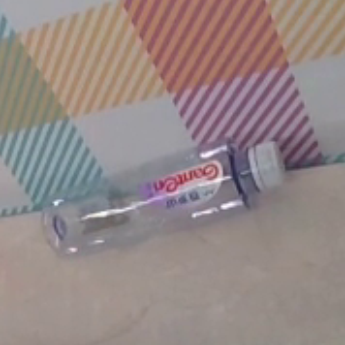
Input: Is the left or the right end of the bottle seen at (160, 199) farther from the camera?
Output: the left end
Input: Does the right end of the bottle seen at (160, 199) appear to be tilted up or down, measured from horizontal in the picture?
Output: up
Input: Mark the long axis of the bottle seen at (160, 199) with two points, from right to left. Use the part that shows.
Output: (282, 159) and (47, 236)
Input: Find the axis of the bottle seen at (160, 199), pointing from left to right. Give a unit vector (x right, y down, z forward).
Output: (0.83, -0.28, -0.48)
